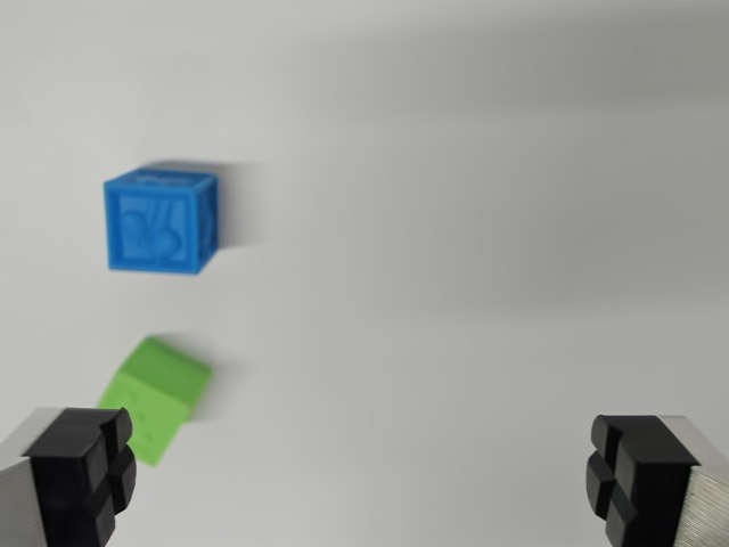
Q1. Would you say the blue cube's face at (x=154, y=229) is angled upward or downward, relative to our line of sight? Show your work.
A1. Normal (right, down, forward): [0.01, 0.32, -0.95]
Result: down

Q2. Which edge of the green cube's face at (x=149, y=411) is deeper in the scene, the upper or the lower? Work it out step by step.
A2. Normal (right, down, forward): [0.06, 0.29, -0.96]
Result: lower

